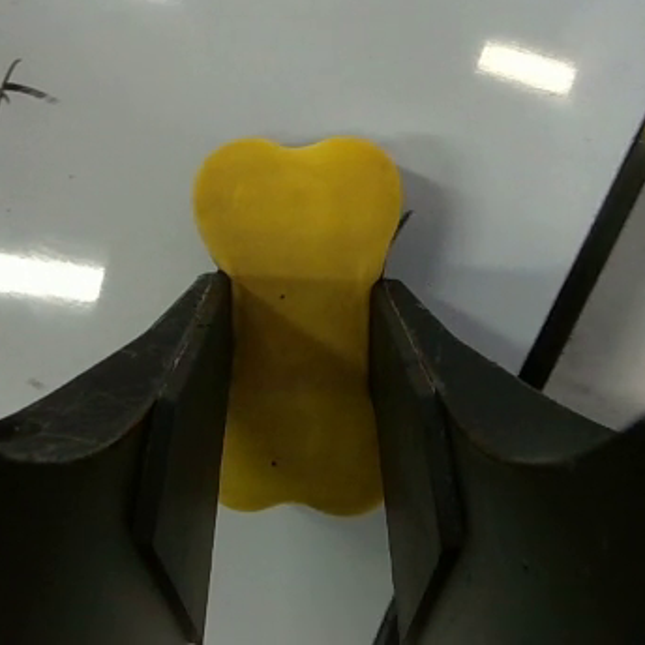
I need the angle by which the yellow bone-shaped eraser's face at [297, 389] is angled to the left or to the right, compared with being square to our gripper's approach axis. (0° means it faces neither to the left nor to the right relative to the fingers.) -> 3 degrees to the left
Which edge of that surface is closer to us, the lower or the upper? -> The upper edge
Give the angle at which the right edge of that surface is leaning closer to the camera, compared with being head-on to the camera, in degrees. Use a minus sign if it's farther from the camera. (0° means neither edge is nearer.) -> 3
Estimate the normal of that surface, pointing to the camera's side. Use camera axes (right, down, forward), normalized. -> x=-0.01, y=0.30, z=-0.95
